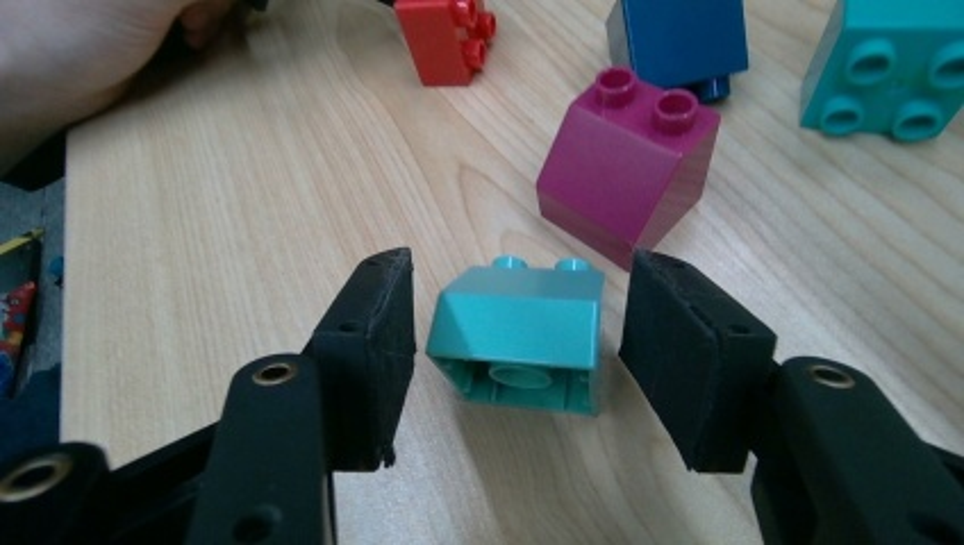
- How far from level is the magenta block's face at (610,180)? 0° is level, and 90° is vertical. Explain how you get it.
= Normal (right, down, forward): [-0.64, 0.19, -0.75]
Up: [-0.21, -0.50, -0.84]
Result: 48°
